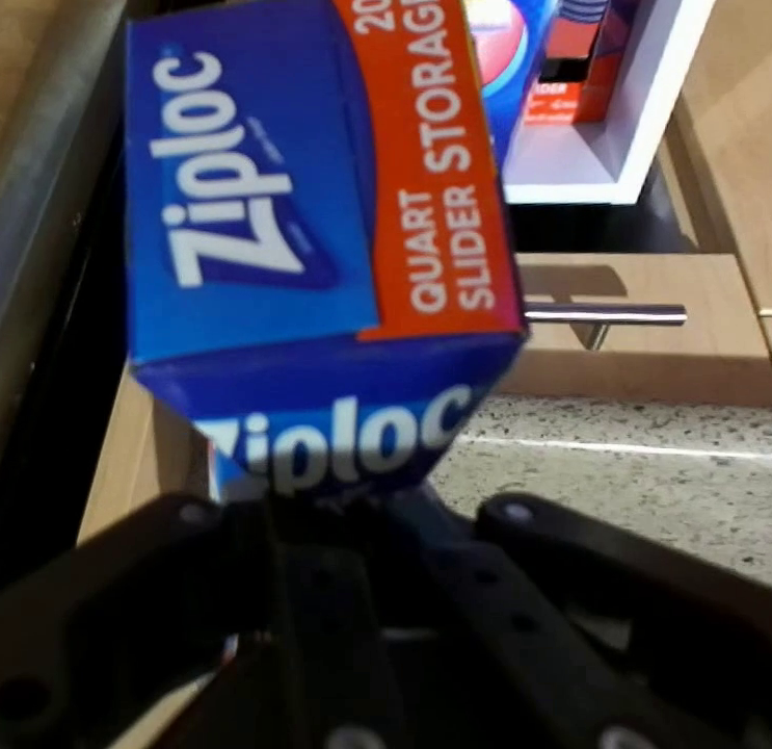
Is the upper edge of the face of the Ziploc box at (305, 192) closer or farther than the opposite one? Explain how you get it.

Normal (right, down, forward): (0.20, -0.32, -0.93)
Result: farther

